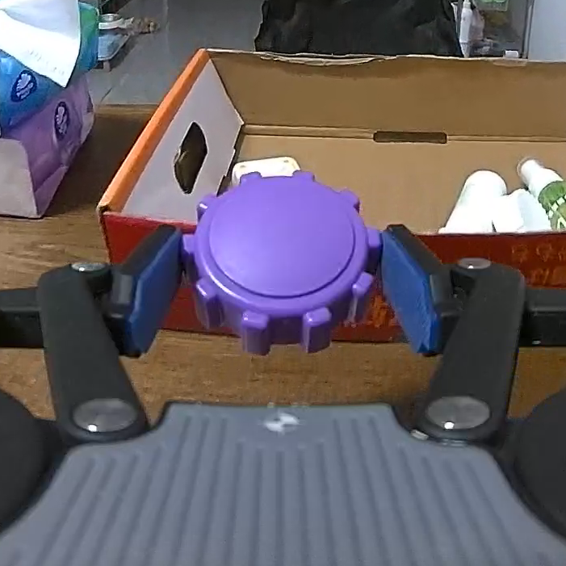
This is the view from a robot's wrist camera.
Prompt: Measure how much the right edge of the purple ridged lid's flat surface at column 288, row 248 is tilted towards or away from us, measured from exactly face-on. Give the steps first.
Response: Normal (right, down, forward): (-0.01, -0.55, -0.84)
Result: 0 degrees

